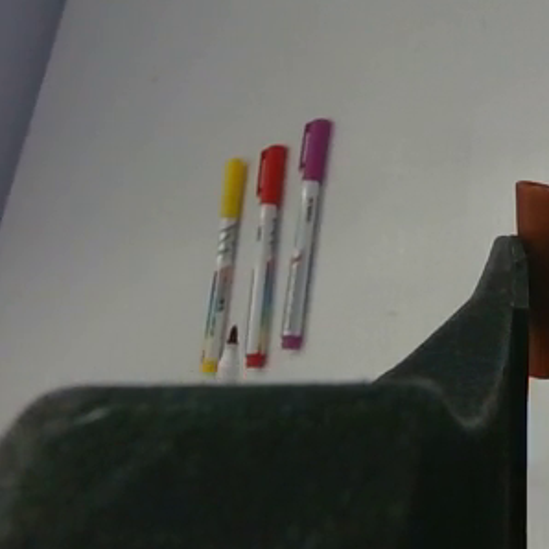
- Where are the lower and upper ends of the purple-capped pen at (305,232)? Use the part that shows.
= (290,349) and (319,119)
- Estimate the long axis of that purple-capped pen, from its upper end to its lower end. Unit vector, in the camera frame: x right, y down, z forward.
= x=-0.11, y=0.98, z=-0.17
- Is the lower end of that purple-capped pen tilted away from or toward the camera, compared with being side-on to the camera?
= toward the camera
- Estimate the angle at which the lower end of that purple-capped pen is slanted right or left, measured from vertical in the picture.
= left by 7°
